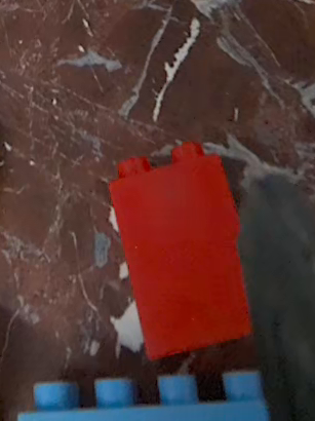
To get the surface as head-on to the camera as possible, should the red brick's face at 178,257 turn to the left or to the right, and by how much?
Turn it to the right by 1°.
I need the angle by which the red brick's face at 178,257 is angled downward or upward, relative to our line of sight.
Upward by 4°.
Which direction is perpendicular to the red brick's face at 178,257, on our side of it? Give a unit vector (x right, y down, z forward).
x=-0.04, y=-0.11, z=-0.99
